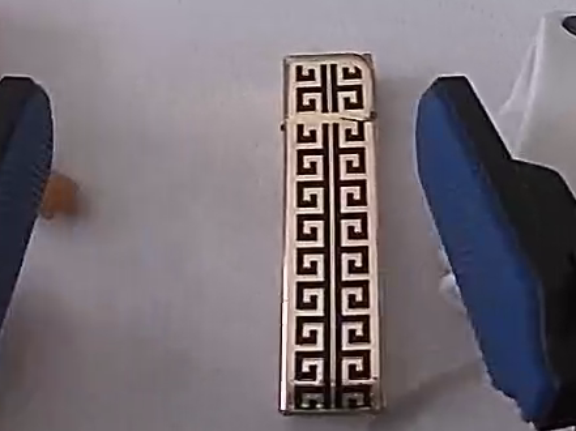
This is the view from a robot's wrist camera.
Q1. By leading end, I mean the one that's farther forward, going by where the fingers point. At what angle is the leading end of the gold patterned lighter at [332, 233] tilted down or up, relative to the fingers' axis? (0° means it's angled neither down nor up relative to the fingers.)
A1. Up by 37 deg

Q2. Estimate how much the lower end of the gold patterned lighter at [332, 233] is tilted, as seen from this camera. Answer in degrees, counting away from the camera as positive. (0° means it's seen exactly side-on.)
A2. -14

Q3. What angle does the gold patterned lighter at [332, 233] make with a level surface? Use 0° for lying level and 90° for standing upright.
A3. 0 deg

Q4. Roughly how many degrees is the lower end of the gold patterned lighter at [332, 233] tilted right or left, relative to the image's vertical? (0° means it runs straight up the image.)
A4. 0 deg

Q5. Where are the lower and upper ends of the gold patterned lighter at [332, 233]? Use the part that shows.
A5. [332, 412] and [329, 53]

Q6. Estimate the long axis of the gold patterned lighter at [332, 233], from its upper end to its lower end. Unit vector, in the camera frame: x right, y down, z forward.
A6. x=-0.01, y=0.97, z=-0.25

